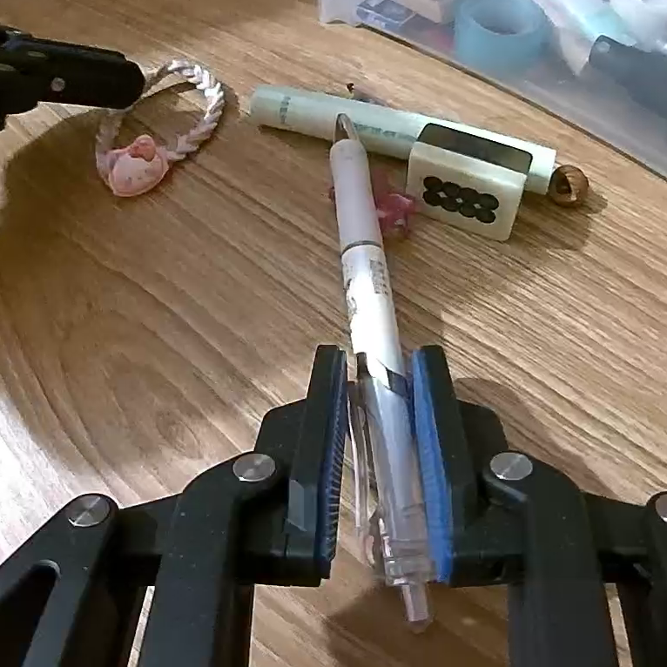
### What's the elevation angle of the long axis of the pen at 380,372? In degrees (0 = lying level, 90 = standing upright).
3 deg.

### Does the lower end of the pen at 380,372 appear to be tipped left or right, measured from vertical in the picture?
Right.

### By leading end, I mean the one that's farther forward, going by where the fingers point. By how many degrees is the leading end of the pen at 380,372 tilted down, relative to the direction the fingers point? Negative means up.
-34

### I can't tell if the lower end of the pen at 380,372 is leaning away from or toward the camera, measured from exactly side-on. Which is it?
Toward the camera.

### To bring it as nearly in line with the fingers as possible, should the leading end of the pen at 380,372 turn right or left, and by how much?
Turn it 8 deg right.

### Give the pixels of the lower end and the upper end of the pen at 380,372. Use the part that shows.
418,627 and 343,114

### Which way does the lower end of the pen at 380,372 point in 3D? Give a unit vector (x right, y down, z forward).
[0.08, 0.85, -0.52]

